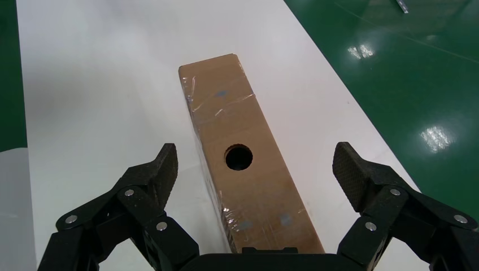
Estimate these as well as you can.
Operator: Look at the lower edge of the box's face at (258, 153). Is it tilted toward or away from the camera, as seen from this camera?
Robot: Toward the camera.
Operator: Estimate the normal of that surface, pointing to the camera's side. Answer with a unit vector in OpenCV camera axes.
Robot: [0.03, -0.42, -0.91]
